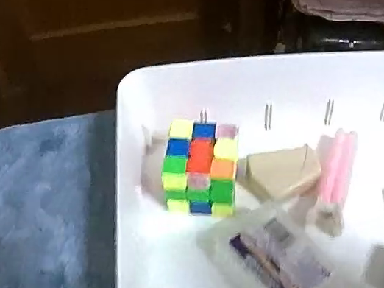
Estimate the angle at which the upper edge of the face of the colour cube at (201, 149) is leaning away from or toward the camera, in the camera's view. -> 38° away from the camera
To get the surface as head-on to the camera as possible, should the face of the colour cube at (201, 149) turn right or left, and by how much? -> turn it 2° right
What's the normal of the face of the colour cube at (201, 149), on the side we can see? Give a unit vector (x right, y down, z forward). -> [-0.05, -0.63, -0.78]
